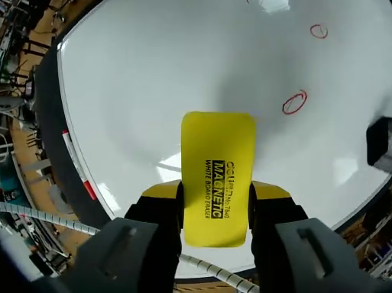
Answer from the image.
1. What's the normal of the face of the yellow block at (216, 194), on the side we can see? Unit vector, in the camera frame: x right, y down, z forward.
x=-0.12, y=0.08, z=-0.99
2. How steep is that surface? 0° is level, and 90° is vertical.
9 degrees
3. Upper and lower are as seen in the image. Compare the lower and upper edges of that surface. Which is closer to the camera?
upper
